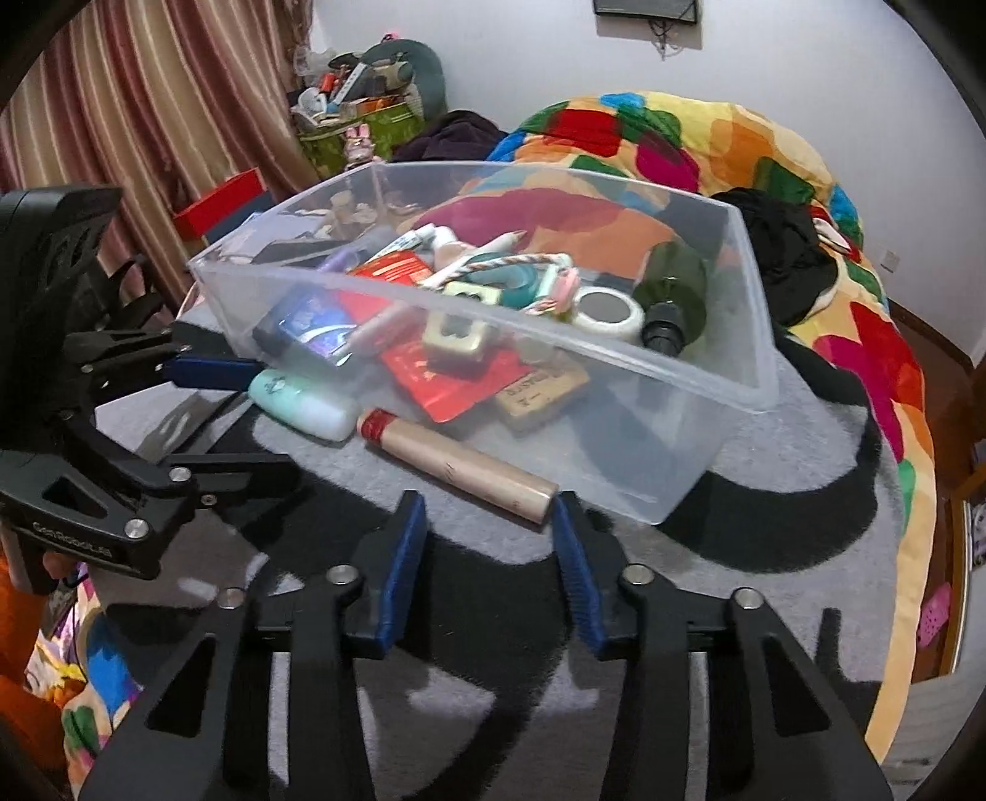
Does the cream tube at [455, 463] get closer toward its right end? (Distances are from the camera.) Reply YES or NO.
YES
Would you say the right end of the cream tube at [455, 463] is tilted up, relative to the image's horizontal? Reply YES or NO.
NO
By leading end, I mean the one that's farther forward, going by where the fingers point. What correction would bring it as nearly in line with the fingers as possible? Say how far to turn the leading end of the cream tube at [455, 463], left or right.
Turn it 61 deg right.
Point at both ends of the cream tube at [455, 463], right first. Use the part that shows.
[550, 508] and [361, 416]
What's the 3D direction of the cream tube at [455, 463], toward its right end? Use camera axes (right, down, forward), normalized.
(0.86, 0.33, -0.38)
